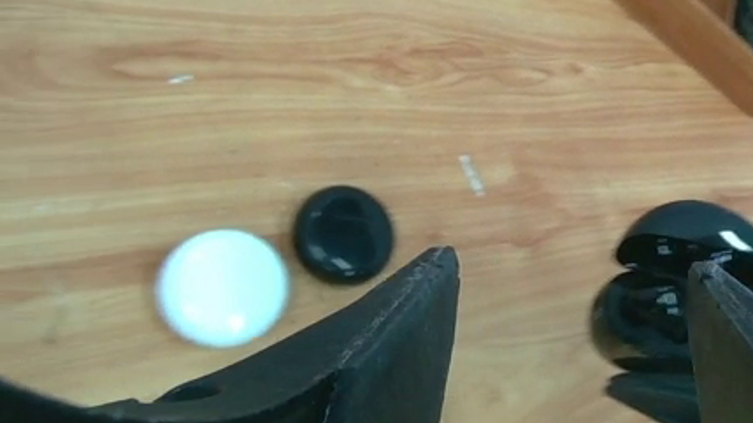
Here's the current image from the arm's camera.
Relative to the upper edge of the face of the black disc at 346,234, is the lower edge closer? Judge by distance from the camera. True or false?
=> True.
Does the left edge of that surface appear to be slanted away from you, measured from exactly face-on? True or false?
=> False.
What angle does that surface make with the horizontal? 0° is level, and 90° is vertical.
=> 1°.
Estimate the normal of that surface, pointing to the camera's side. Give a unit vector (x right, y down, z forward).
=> (0.39, -0.31, -0.87)
